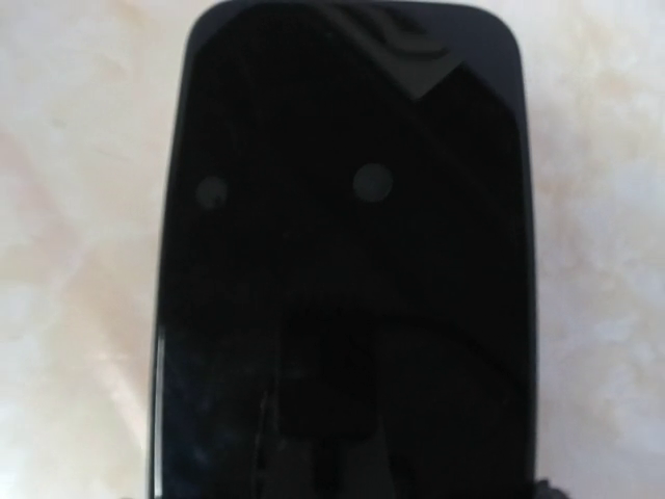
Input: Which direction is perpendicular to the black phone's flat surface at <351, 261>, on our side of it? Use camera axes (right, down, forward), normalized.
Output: x=-0.03, y=-0.17, z=-0.98
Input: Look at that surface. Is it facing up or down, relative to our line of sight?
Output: up
